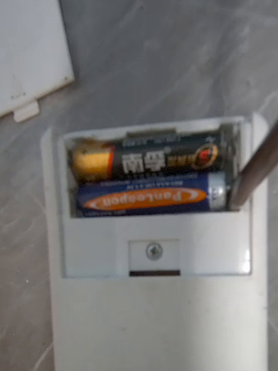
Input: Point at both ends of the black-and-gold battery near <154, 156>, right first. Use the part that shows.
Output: <237, 149> and <70, 163>
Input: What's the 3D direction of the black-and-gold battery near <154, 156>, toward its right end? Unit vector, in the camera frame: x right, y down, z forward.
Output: (0.97, -0.07, -0.22)
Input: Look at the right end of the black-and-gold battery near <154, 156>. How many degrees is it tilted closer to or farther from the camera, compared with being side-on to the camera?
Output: Closer to the camera by 10 degrees
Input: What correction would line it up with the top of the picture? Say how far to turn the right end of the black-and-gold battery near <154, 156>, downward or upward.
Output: Turn it downward by 5 degrees
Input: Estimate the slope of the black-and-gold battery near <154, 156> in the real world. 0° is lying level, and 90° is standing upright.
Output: 14 degrees
